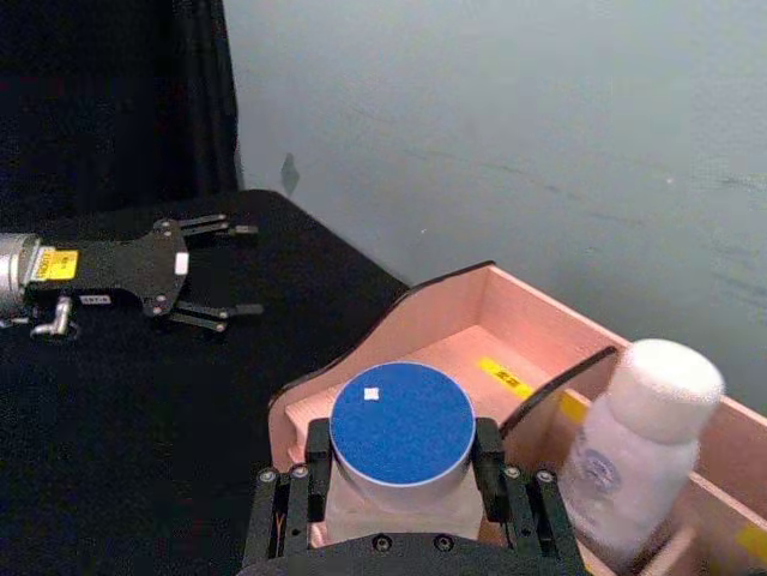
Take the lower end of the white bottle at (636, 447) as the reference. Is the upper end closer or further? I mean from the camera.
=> closer
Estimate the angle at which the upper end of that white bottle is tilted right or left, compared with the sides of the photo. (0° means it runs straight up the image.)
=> right by 26 degrees
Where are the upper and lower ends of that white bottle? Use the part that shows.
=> (685, 346) and (586, 550)
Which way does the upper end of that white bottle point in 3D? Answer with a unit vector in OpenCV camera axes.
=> x=0.11, y=-0.89, z=-0.45
